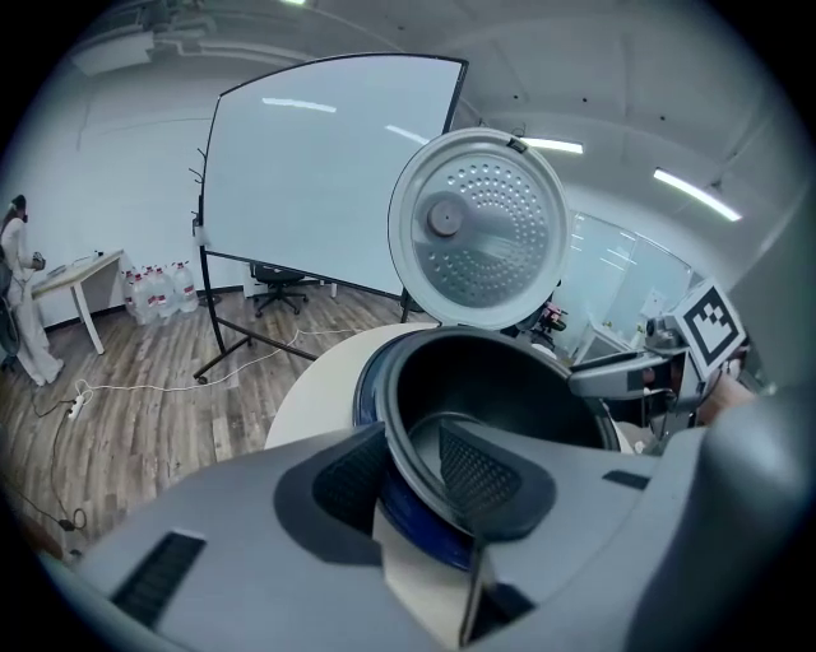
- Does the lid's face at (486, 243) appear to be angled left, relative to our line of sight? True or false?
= False.
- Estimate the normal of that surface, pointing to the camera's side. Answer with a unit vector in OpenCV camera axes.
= [0.10, 0.42, -0.90]
